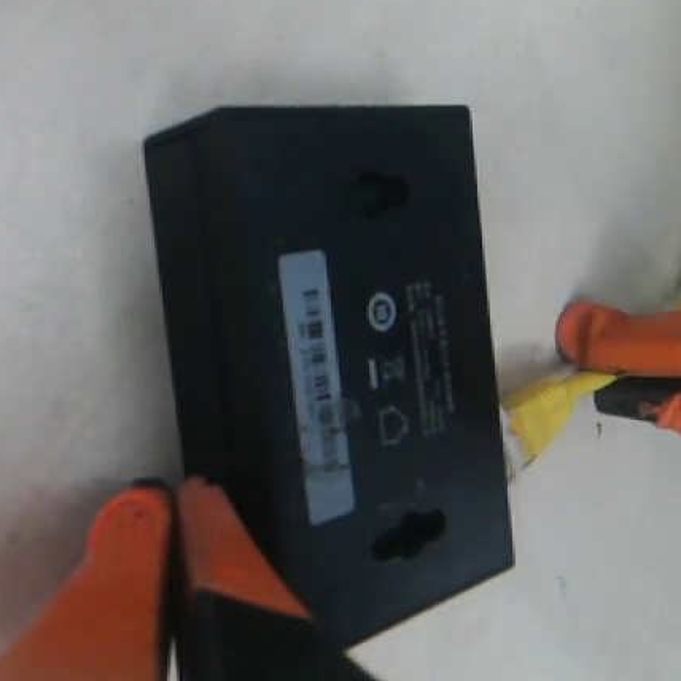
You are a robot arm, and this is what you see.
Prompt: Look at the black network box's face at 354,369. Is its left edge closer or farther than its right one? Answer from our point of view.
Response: closer

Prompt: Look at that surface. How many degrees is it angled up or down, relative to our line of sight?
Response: 2° down

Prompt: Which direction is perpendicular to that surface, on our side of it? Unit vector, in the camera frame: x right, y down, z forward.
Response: x=0.69, y=-0.01, z=-0.73

